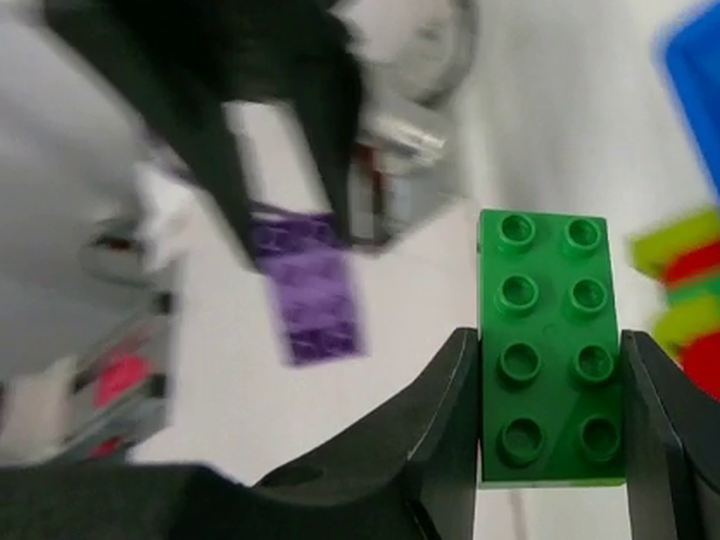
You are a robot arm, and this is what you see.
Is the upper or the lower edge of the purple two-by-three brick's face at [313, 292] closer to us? upper
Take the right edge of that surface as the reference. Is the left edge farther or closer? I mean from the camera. farther
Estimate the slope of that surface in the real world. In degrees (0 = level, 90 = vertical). 51 deg
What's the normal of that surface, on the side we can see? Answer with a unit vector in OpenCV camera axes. x=-0.15, y=0.12, z=-0.98
